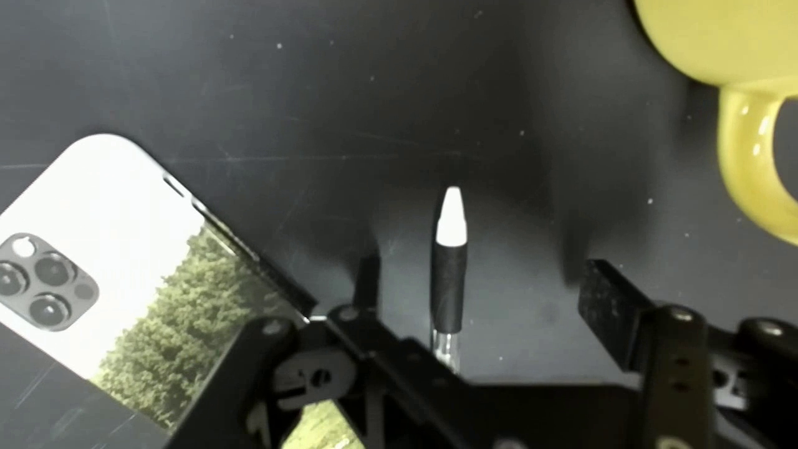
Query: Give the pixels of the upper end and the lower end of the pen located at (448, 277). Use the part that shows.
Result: (453, 186) and (442, 372)
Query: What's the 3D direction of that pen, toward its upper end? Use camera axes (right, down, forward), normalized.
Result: x=0.02, y=-0.95, z=-0.32
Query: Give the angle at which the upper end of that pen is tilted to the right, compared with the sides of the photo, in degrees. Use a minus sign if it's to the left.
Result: 3
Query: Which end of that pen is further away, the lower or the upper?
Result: The lower end.
